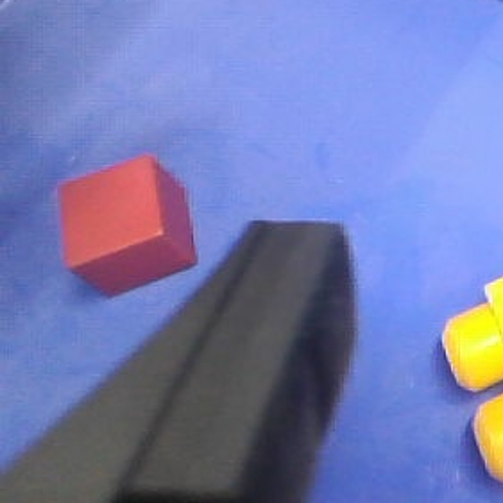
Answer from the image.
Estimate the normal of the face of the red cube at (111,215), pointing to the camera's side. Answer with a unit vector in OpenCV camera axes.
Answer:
[-0.30, -0.32, -0.90]
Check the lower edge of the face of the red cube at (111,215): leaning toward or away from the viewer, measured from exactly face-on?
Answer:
toward
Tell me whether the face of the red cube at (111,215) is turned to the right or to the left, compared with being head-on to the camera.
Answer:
left
